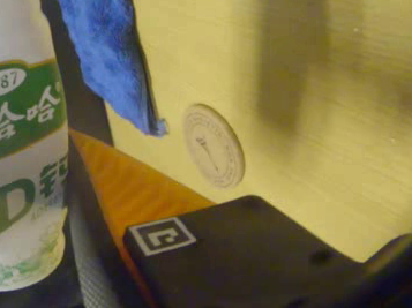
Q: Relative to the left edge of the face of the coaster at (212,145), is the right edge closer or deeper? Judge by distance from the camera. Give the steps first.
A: Normal (right, down, forward): [-0.80, 0.43, -0.40]
Result: closer
